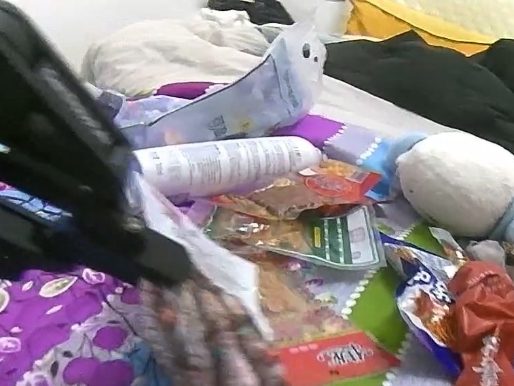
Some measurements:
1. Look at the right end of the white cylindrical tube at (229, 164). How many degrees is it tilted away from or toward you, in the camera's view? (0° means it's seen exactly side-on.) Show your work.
Ends: right (322, 151); left (138, 183)
Axis, left to right (right, down, forward): x=0.81, y=-0.16, z=0.56
Result: 33 degrees away
